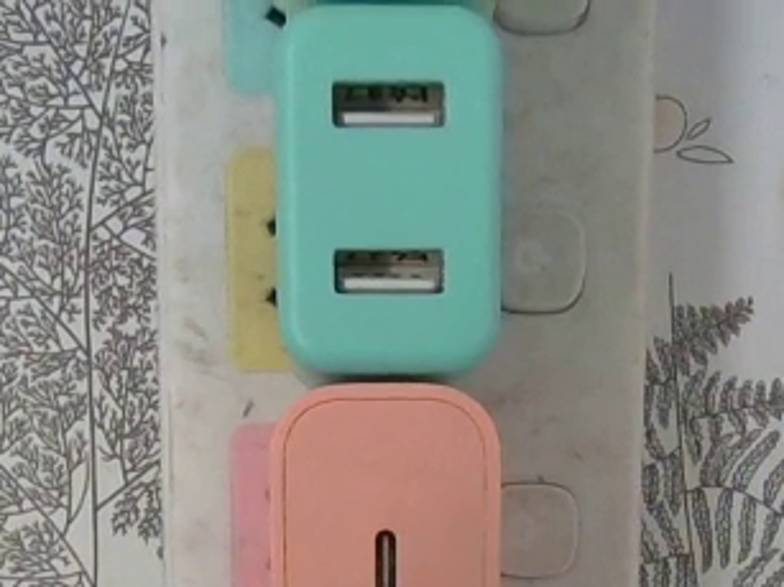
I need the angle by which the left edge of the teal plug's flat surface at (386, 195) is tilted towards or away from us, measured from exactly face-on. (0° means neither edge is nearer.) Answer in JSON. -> {"direction": "towards", "degrees": 1}
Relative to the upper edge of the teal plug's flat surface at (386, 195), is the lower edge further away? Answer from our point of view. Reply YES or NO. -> NO
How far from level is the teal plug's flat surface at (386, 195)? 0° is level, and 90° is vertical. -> 2°
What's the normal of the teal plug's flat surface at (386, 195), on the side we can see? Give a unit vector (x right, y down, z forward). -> x=0.02, y=-0.17, z=-0.99
